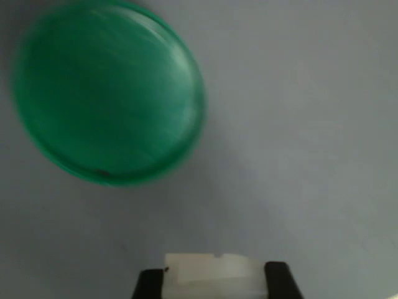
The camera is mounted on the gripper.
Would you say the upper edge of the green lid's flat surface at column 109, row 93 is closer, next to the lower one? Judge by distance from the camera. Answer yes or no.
Yes

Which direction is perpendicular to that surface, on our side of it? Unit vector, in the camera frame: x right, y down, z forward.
[0.06, 0.37, -0.93]

